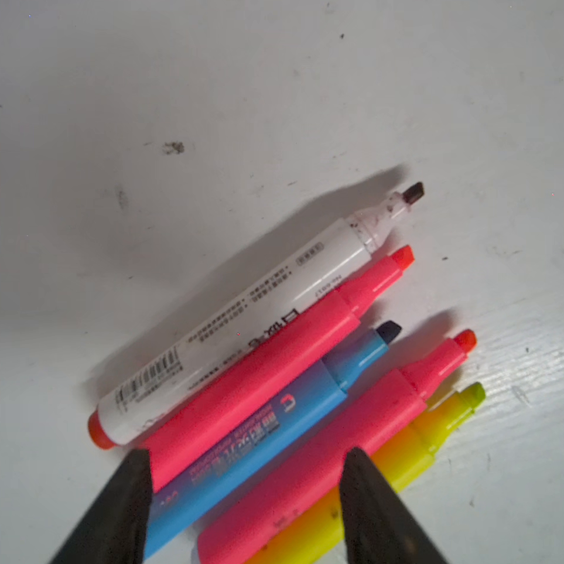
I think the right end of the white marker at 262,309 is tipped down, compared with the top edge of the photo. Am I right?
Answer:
no
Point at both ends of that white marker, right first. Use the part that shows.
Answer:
423,185 and 93,441
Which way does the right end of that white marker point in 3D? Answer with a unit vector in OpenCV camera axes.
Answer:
x=0.80, y=-0.59, z=-0.06
